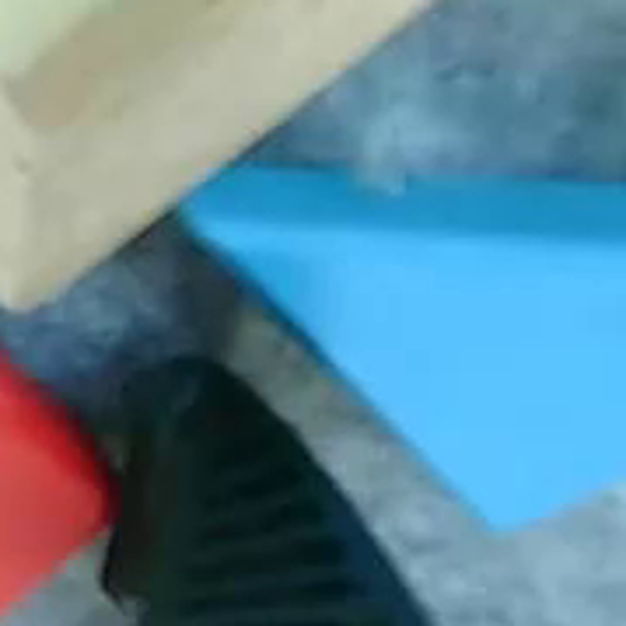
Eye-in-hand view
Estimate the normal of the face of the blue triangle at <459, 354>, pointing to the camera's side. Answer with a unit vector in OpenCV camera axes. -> x=0.31, y=0.55, z=-0.78
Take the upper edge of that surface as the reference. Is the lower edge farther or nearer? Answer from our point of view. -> Farther
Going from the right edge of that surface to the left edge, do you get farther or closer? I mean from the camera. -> Closer
